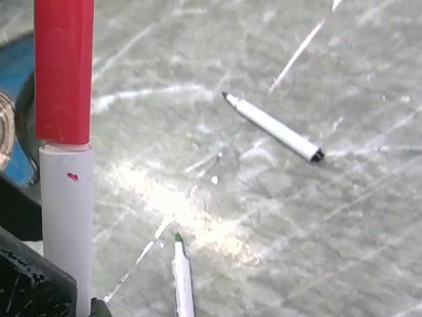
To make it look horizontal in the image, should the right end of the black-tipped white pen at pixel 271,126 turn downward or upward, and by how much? Turn it up by 33°
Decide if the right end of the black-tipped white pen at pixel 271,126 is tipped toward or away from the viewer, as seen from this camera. Toward
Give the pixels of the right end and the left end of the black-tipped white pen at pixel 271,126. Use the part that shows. 322,159 and 221,93
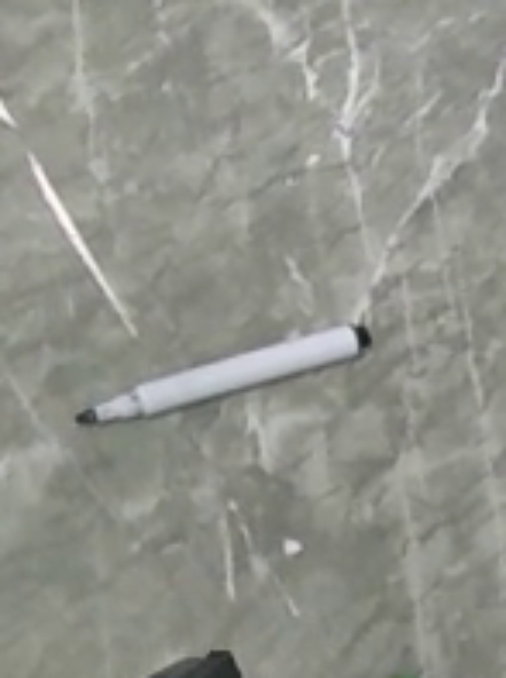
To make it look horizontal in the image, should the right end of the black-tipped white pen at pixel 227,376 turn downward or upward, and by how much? Turn it down by 16°
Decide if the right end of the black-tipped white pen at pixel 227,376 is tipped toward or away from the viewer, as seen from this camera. Away
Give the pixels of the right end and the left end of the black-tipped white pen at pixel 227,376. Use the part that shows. 369,335 and 77,421
